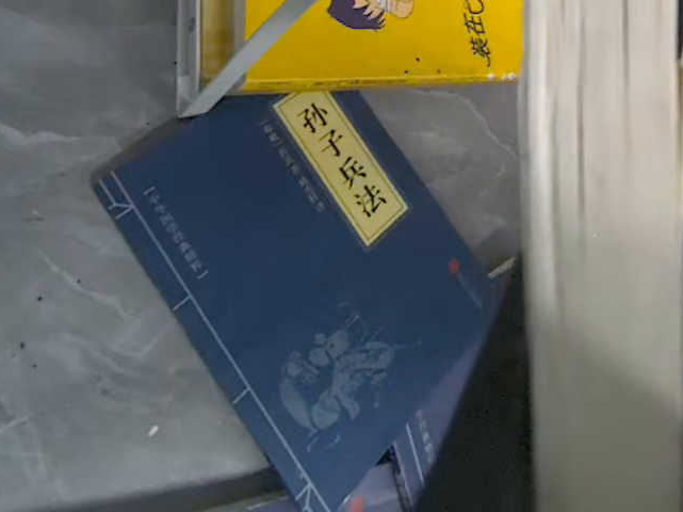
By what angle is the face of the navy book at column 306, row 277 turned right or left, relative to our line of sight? Right by 15 degrees.
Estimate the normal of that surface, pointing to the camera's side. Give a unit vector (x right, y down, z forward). x=0.29, y=-0.21, z=-0.93
